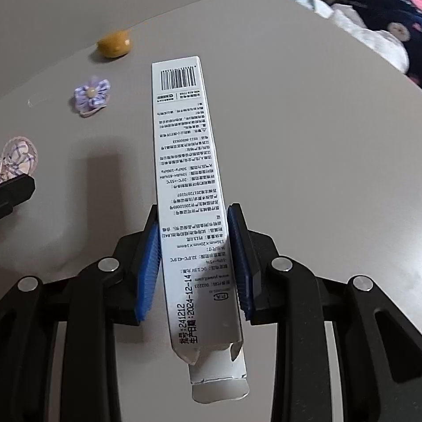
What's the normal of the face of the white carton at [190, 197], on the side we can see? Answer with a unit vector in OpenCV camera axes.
(-0.03, -0.24, -0.97)
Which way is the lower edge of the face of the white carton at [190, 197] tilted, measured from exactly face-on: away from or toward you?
Toward me.
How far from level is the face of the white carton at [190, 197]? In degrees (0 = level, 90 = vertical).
7 degrees.
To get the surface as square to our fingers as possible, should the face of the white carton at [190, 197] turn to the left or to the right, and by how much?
Turn it 7 degrees to the right.
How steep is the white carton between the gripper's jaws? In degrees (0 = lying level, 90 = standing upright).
8 degrees.
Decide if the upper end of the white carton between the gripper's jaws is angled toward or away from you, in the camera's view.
Away from me.
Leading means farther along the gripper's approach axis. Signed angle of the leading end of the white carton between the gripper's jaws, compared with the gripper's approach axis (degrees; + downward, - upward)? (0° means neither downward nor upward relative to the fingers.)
-49
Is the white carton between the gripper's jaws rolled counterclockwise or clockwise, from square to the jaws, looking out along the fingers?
Counterclockwise.
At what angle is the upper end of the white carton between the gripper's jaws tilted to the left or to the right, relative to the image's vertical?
7 degrees to the left.
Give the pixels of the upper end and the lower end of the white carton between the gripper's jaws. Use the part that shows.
[174, 58] and [214, 402]
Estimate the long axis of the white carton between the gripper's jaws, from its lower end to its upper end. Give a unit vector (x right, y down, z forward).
(-0.13, -0.97, 0.21)
